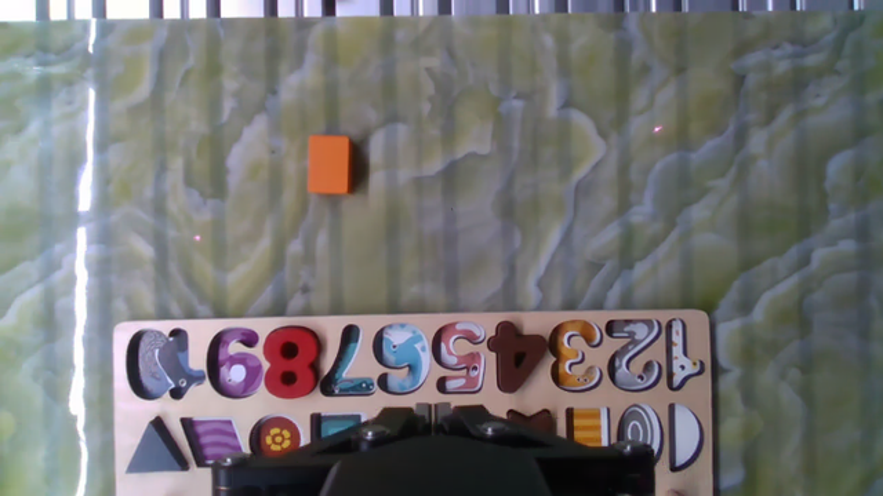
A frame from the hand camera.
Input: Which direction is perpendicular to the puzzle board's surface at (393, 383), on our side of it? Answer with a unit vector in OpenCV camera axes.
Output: [-0.02, 0.00, -1.00]
